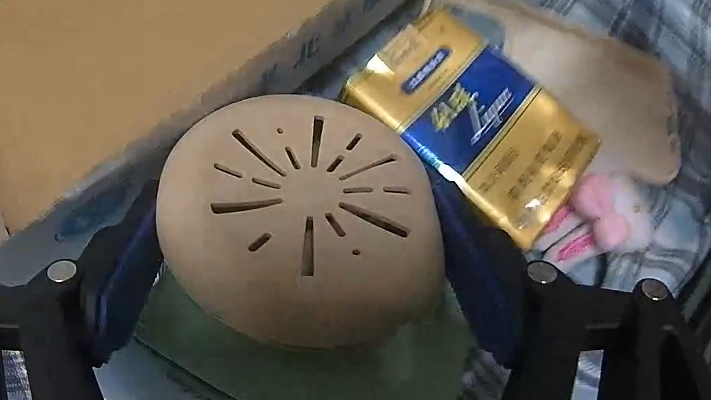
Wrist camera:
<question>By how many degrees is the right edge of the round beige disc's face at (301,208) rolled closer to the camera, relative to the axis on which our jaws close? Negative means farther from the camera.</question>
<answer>-4</answer>
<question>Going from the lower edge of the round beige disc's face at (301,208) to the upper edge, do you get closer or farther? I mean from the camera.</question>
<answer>farther</answer>
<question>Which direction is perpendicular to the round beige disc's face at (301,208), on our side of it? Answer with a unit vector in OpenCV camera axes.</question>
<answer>[0.19, -0.47, -0.86]</answer>
